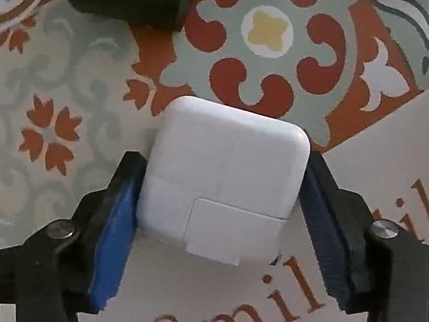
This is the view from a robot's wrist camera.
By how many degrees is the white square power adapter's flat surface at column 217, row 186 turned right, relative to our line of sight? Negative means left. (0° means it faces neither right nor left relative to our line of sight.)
-2
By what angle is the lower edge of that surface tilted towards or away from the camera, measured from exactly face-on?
5° away
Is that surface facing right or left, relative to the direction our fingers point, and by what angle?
2° left
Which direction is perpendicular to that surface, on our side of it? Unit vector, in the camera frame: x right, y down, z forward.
x=-0.04, y=0.01, z=-1.00
